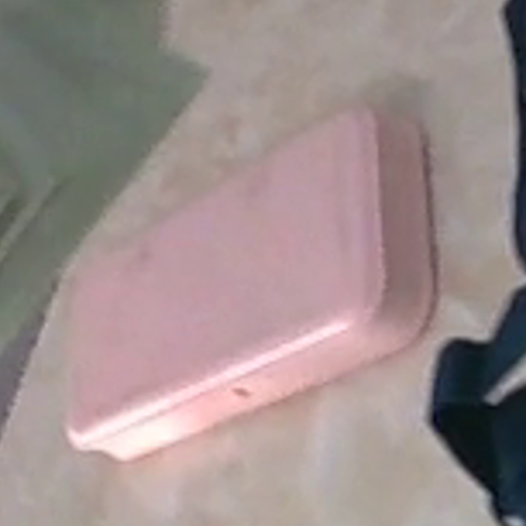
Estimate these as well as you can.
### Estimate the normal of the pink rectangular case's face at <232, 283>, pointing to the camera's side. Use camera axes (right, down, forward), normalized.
(-0.78, -0.26, -0.57)

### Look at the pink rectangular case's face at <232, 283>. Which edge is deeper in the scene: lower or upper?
The upper edge

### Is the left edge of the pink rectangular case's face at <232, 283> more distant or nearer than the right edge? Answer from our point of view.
More distant

